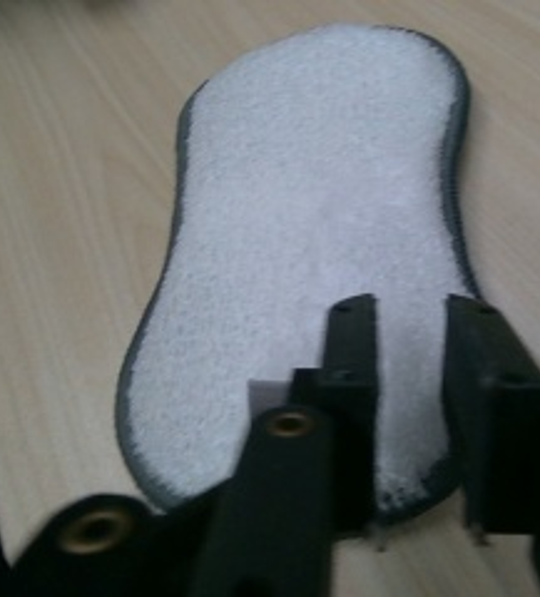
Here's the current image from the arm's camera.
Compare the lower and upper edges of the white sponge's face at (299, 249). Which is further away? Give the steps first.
Normal (right, down, forward): [-0.28, -0.45, -0.85]
Result: Upper.
